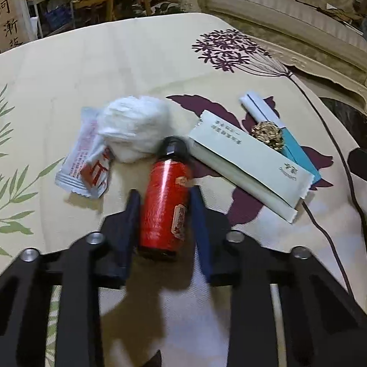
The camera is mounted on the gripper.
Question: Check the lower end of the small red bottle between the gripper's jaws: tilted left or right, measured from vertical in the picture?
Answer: Left.

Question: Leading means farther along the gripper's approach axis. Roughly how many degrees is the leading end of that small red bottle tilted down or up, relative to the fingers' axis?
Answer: Up by 38°.

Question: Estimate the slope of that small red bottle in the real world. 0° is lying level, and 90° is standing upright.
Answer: 2°.

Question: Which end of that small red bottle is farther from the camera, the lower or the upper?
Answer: Upper.

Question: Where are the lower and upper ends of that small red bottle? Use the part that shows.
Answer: x=157, y=260 and x=177, y=136

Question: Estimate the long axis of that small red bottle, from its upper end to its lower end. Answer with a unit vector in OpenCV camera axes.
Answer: (-0.11, 0.89, -0.44)

